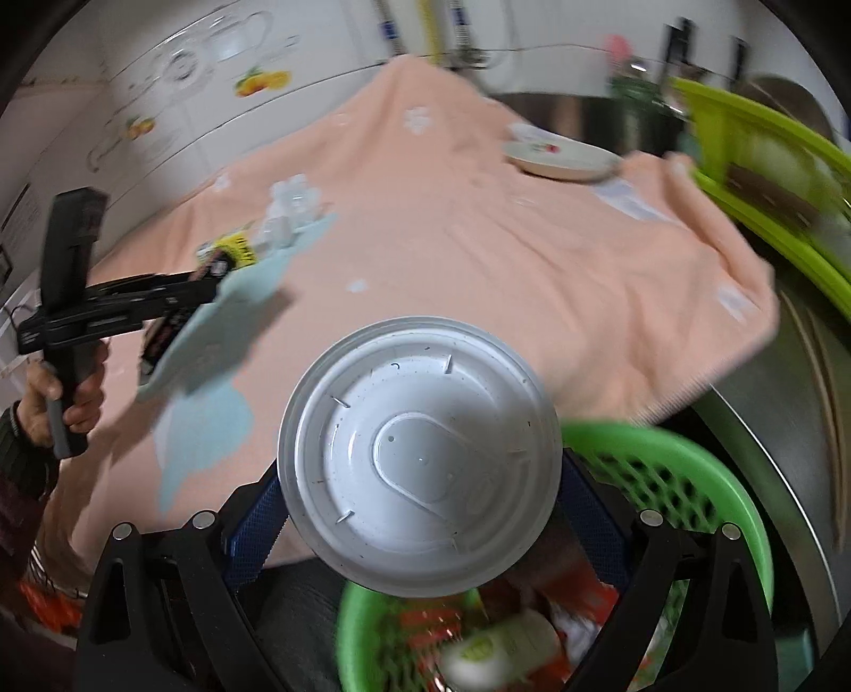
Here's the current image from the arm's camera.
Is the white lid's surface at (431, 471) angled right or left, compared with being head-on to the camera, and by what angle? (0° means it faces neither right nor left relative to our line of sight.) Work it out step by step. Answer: Normal (right, down, forward): x=0.00, y=-0.33, z=-0.94
Result: Right by 1 deg
